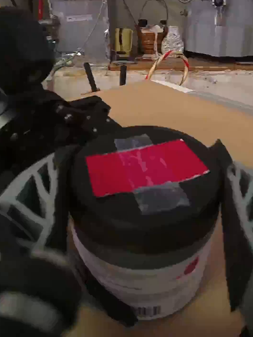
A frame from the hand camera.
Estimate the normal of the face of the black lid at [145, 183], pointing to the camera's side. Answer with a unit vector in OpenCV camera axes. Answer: [-0.06, -0.68, -0.73]
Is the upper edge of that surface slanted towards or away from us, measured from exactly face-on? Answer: away
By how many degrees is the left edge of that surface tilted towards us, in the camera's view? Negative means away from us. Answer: -1
